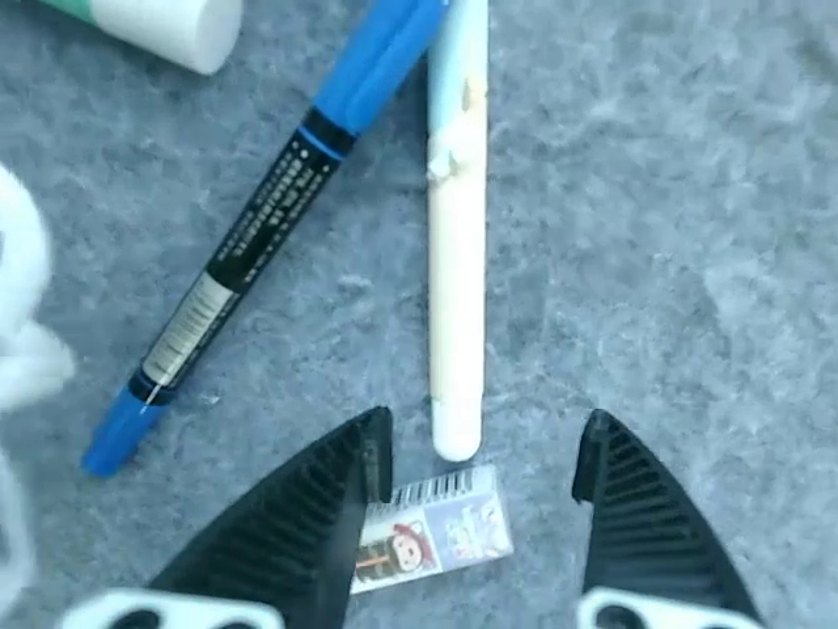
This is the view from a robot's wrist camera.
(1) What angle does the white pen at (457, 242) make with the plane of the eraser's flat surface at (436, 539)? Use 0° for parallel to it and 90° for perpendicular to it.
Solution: 1°.
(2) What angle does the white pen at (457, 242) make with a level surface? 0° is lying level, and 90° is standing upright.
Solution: 1°.
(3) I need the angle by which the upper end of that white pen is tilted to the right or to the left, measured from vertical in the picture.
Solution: 1° left.
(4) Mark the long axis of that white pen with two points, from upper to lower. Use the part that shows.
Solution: (454, 0) and (459, 460)
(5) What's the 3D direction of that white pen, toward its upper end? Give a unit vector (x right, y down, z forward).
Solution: x=-0.03, y=-0.98, z=-0.19
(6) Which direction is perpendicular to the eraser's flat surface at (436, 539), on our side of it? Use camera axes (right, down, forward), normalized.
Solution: x=-0.04, y=0.17, z=-0.98
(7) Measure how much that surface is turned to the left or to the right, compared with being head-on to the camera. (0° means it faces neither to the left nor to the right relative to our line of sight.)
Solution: 1° left.
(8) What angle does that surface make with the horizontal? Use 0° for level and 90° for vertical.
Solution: 2°.
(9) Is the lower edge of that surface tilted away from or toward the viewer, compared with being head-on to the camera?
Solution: Away.
